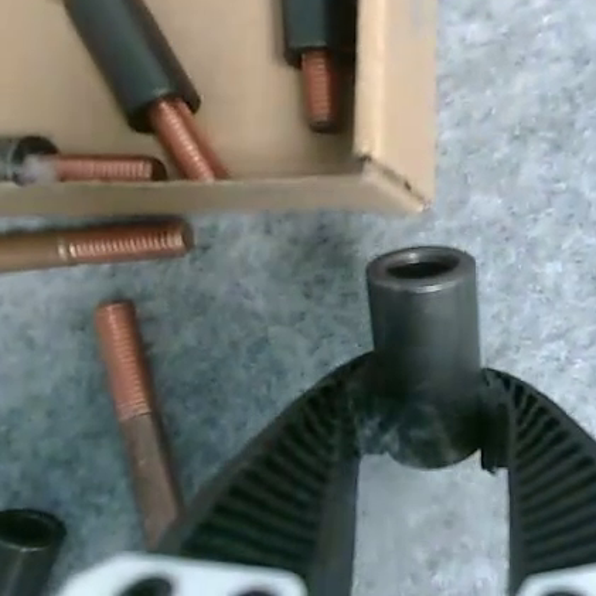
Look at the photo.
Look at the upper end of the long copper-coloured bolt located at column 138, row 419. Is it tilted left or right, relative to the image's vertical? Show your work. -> Ends: upper column 109, row 302; lower column 168, row 539
Result: Left
